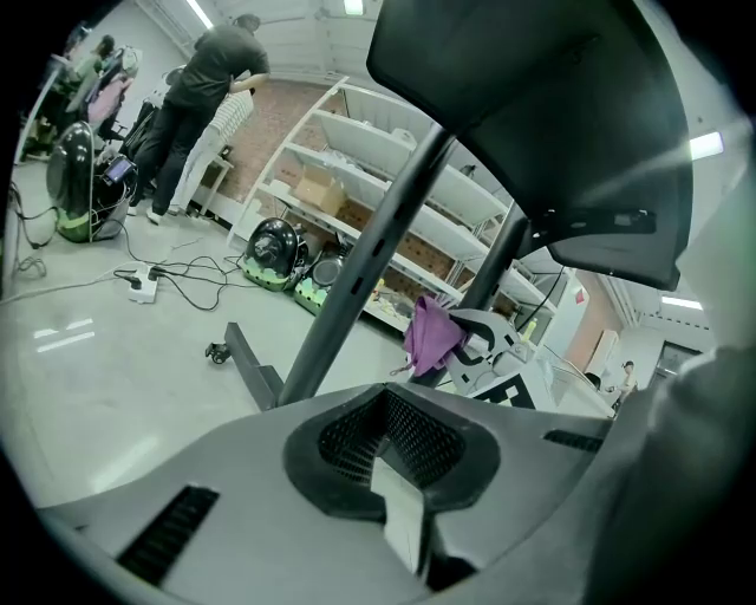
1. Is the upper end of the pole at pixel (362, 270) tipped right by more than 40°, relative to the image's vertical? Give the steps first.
Ends: upper (447, 130); lower (290, 410)
Result: no
